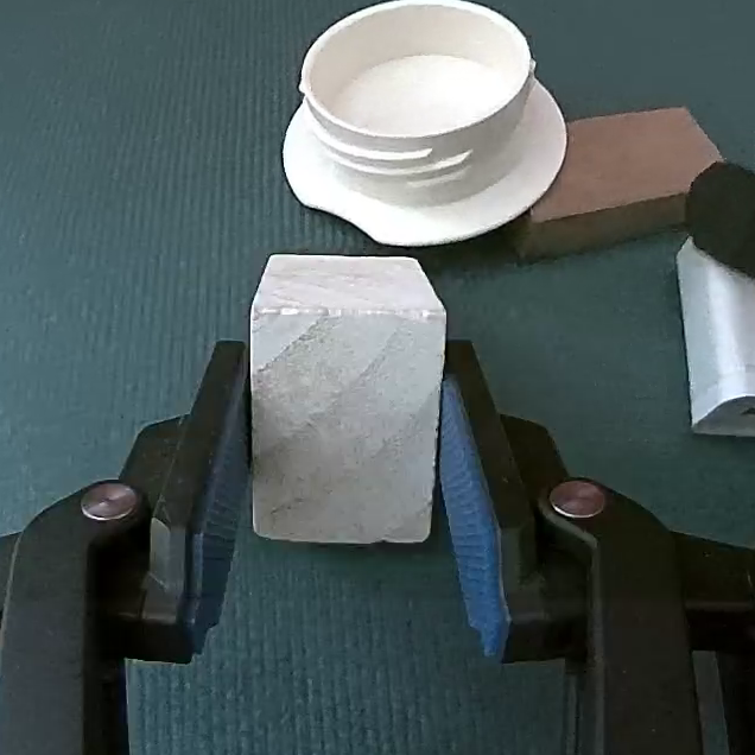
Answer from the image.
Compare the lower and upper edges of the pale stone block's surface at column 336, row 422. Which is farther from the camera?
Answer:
lower
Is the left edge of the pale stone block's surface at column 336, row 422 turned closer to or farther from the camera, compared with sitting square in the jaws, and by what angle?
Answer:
3 deg closer
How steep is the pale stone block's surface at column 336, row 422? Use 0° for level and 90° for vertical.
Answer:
46 deg
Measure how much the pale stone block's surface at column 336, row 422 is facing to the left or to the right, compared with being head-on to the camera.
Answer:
2 deg right
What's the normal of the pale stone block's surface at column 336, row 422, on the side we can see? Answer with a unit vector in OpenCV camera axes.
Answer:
[0.09, 0.35, -0.93]
